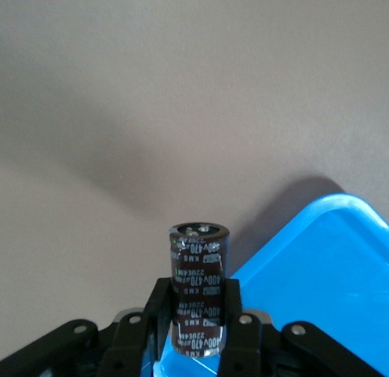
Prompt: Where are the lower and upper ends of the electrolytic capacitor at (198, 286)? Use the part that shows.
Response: (199, 357) and (197, 222)

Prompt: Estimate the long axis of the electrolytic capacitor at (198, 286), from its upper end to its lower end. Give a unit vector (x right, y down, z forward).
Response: [0.01, 0.99, 0.14]

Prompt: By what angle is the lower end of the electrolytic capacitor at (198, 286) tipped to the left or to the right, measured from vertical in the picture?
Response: to the right by 1°

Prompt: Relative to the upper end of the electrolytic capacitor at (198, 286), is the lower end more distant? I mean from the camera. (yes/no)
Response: yes

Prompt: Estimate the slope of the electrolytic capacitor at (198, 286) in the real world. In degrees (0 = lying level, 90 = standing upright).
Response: 10°

